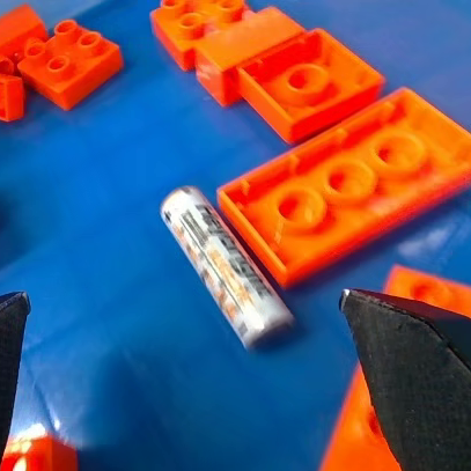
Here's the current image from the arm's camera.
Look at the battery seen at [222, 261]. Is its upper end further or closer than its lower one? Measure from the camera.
further
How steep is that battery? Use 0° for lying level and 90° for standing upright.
3 degrees
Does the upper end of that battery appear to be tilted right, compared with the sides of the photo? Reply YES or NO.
NO
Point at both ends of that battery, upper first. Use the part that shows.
[174, 190] and [271, 335]
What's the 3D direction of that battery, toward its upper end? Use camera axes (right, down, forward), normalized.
(-0.51, -0.74, 0.44)
